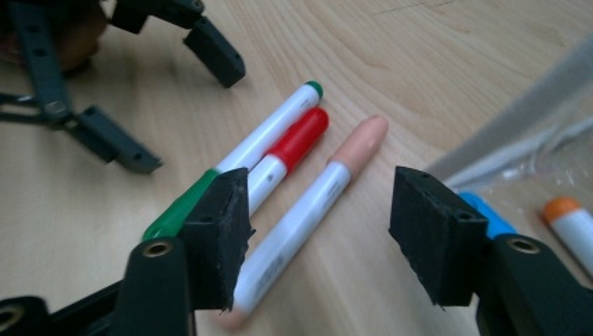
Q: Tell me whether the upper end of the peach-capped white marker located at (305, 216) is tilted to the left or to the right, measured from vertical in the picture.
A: Right
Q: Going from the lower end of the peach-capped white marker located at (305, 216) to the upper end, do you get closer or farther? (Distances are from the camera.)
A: Farther
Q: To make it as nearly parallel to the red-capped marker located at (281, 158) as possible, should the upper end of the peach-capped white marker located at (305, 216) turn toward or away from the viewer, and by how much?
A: Turn it 1 deg away from the viewer
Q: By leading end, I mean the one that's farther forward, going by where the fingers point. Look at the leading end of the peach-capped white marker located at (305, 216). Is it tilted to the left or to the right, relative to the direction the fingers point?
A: Right
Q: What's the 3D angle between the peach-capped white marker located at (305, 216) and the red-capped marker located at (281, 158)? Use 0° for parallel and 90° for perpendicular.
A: 3 deg
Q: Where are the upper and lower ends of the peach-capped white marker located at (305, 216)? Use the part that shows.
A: (381, 116) and (221, 324)
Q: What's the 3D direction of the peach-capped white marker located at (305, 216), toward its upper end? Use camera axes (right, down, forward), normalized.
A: [0.58, -0.66, 0.48]
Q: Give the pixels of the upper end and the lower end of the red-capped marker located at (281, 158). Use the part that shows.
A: (323, 110) and (240, 207)
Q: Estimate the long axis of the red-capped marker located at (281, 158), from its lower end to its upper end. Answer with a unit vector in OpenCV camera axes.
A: [0.54, -0.67, 0.50]
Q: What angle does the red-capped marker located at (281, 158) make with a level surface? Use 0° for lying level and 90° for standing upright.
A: 0 deg
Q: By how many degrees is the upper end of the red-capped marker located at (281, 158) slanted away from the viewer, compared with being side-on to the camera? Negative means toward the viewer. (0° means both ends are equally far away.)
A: 31
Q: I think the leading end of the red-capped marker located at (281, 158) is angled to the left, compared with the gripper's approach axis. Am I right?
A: No
